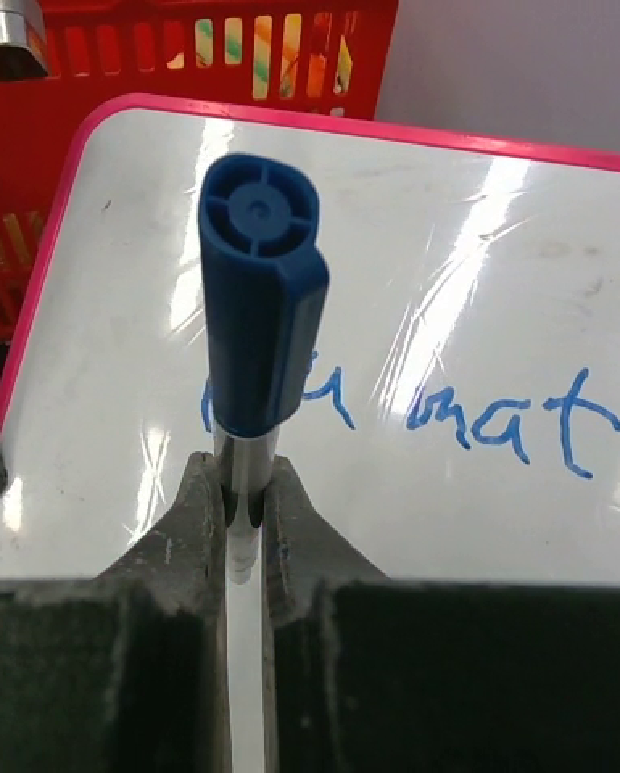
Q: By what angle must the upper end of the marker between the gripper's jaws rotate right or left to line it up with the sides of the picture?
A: turn it left by 4 deg
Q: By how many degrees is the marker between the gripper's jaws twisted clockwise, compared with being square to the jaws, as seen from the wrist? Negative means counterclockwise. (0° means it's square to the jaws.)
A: 3
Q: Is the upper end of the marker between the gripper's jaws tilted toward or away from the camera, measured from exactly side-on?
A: toward
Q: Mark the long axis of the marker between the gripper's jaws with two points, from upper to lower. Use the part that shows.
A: 271,157 and 239,582
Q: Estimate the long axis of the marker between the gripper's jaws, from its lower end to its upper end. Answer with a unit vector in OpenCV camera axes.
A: x=0.11, y=-0.49, z=-0.86
